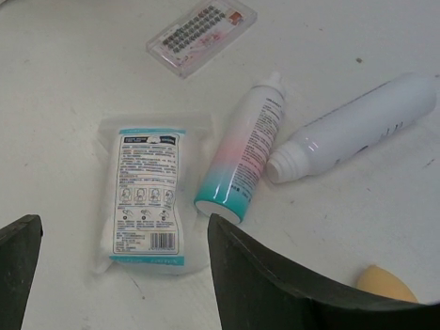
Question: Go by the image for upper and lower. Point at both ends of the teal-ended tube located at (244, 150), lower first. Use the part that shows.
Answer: (216, 219) and (274, 76)

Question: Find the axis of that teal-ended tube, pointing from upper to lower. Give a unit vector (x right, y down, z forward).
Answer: x=-0.35, y=0.83, z=-0.43

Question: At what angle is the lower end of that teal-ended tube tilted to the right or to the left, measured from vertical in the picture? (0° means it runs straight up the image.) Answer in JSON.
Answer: {"direction": "left", "degrees": 22}

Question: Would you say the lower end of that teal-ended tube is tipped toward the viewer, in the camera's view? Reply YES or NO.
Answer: YES

